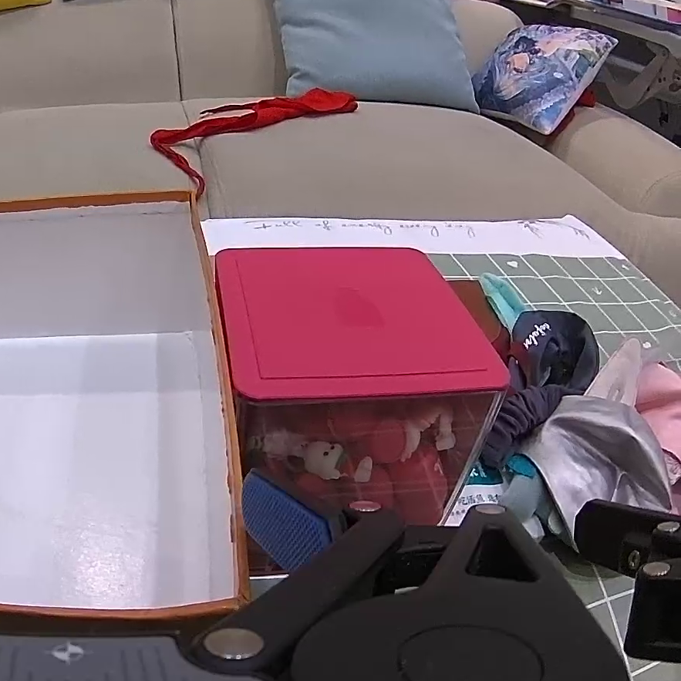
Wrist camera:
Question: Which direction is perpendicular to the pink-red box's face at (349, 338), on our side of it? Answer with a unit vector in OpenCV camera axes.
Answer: (0.15, -0.81, -0.57)

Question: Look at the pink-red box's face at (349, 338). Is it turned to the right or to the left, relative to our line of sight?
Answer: right

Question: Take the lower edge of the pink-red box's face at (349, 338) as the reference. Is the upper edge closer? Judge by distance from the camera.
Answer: no

